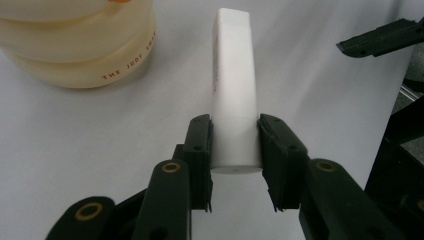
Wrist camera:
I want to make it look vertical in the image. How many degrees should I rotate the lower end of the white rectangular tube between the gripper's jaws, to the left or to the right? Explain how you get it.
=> Ends: lower (235, 173); upper (233, 8)
Result: turn it 1 degree left
